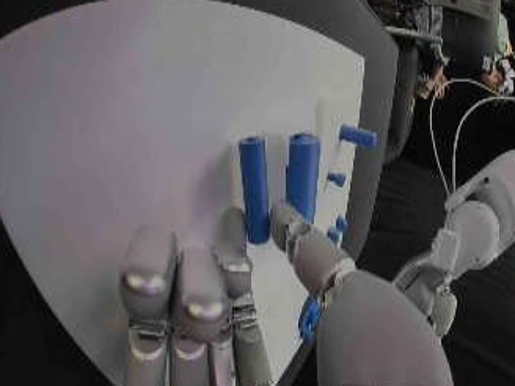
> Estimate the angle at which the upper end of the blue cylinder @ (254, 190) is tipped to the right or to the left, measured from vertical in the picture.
5° to the left.
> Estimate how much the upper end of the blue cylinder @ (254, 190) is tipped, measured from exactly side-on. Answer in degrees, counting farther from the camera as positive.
-23
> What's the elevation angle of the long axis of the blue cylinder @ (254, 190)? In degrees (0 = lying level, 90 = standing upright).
2°.
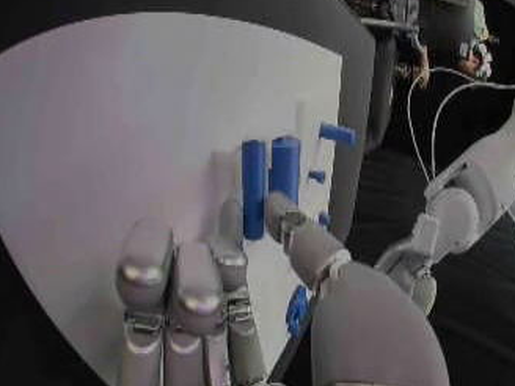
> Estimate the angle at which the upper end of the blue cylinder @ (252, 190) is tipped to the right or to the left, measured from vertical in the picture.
1° to the right.
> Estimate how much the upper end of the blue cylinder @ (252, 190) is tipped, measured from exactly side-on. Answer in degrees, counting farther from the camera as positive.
-12
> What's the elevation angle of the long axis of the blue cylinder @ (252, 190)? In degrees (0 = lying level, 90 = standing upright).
4°.
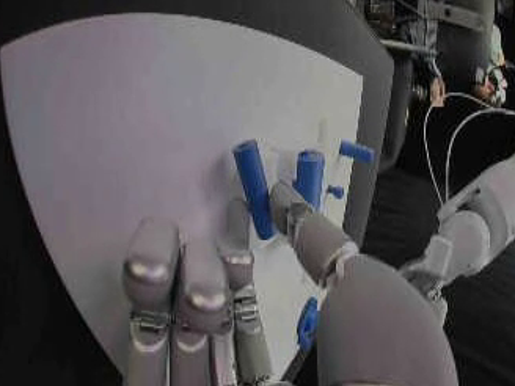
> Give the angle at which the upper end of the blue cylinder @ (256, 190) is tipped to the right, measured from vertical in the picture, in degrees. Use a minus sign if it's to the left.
-13
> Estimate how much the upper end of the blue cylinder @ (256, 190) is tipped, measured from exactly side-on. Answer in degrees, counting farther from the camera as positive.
-32
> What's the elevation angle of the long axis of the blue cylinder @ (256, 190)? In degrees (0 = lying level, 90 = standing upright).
3°.
